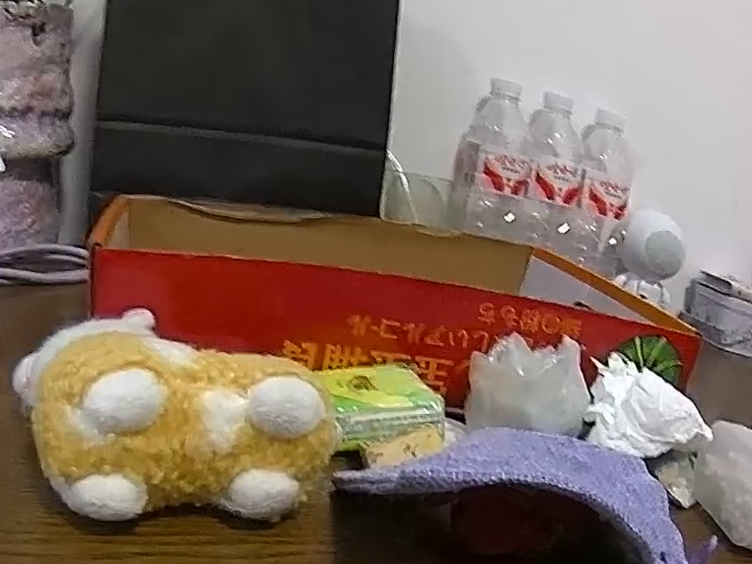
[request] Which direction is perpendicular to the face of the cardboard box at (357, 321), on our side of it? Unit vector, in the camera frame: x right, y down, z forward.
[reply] (0.25, 0.26, -0.93)
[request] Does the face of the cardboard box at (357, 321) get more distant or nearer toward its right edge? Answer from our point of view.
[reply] more distant
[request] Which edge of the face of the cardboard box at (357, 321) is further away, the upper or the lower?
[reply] lower
